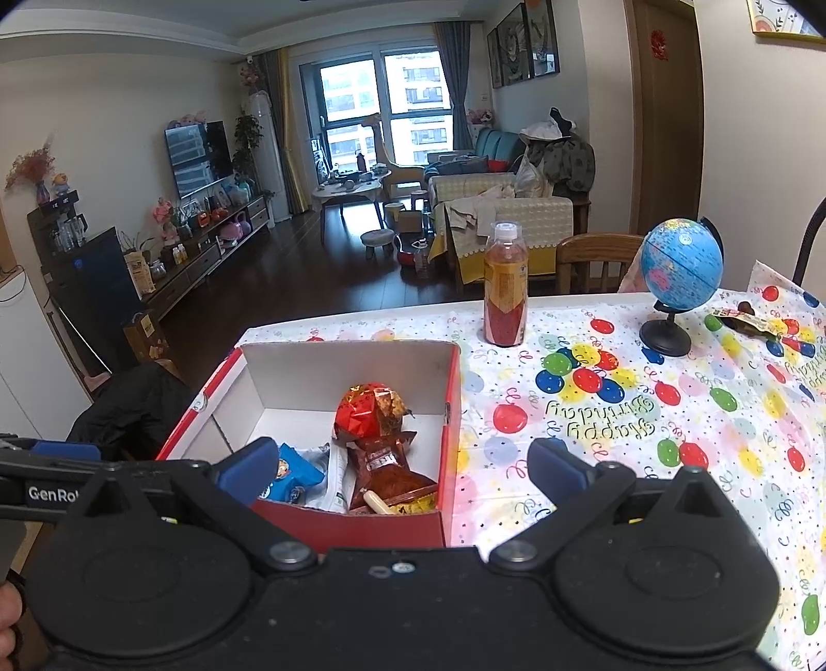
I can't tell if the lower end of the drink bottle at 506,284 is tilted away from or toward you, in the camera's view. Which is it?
away
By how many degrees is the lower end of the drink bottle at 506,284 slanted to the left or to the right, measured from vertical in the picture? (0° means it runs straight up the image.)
left by 1°
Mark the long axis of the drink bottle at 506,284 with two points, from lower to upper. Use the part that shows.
503,347 and 506,221
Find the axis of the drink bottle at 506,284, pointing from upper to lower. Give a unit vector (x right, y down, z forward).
[0.06, 0.89, 0.45]
